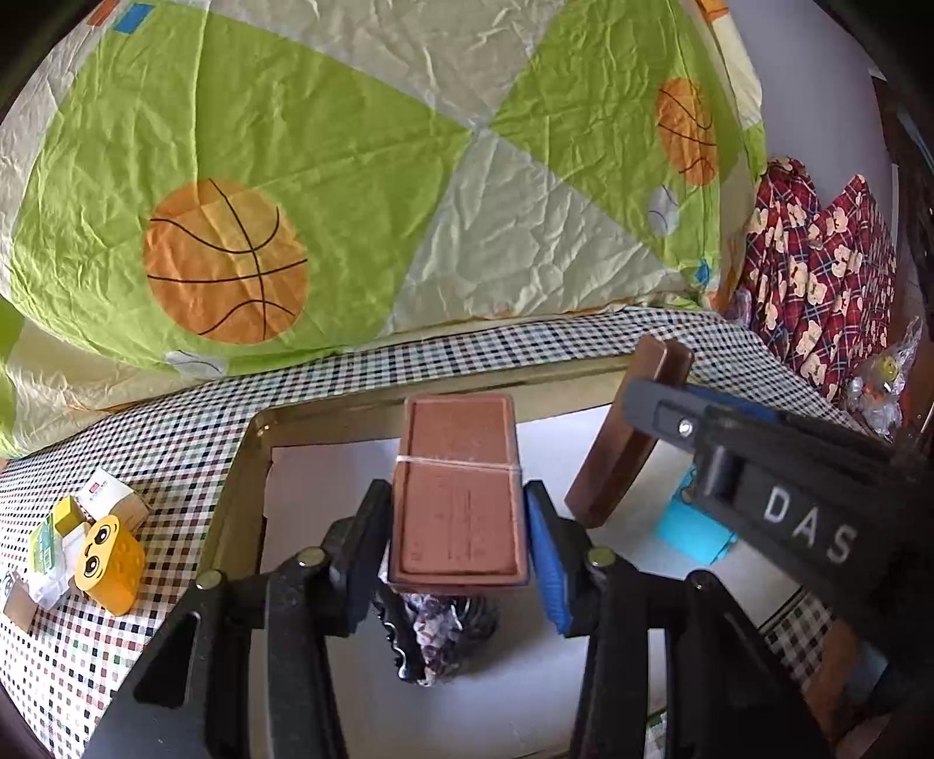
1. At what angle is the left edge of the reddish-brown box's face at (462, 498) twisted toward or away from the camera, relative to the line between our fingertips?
Away from the camera by 2°
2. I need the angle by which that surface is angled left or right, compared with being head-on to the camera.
Left by 1°
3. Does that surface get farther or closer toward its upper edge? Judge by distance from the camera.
Farther
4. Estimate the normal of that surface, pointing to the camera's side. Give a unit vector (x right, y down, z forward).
[0.00, -0.68, -0.73]
